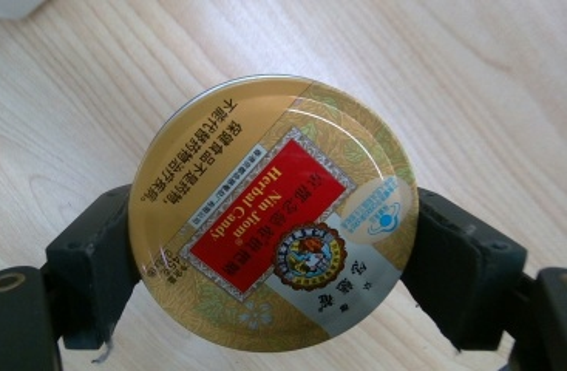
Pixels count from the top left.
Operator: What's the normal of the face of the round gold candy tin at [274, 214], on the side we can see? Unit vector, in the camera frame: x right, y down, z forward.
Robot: x=0.15, y=0.18, z=-0.97
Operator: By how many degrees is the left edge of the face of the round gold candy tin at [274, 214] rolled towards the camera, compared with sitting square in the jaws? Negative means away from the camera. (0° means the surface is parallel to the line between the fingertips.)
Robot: 1
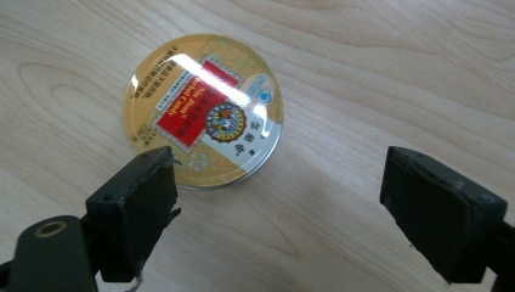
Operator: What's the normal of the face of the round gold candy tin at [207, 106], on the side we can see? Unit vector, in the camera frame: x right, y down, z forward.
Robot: x=0.03, y=-0.14, z=-0.99
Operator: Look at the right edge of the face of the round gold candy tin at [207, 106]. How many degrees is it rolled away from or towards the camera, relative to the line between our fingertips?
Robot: Away by 1°.
